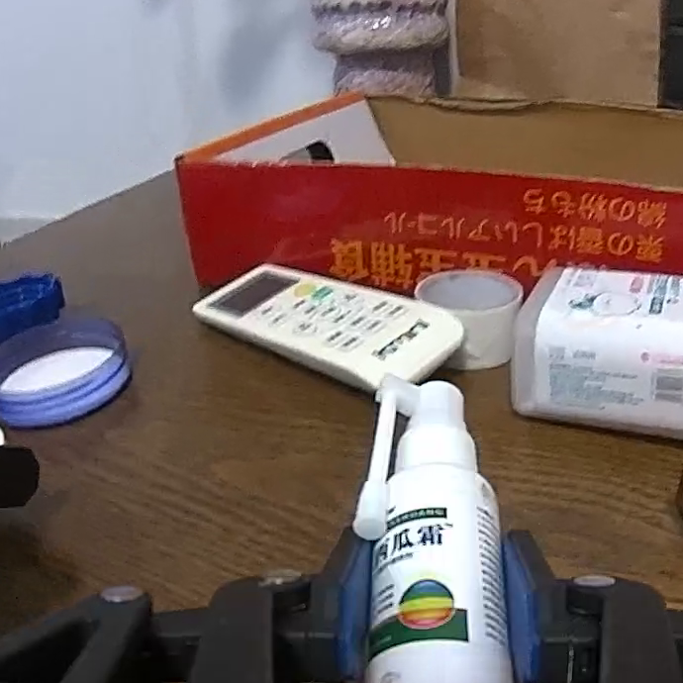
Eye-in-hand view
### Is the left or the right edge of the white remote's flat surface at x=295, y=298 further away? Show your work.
Normal (right, down, forward): x=-0.28, y=-0.83, z=-0.48
Result: the left edge

